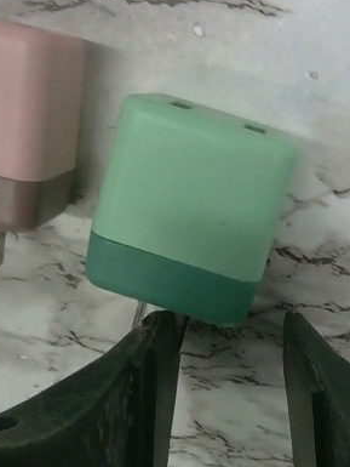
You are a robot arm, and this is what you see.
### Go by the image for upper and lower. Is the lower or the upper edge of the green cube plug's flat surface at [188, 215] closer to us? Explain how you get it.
Normal (right, down, forward): x=-0.20, y=0.23, z=-0.95
Result: Upper.

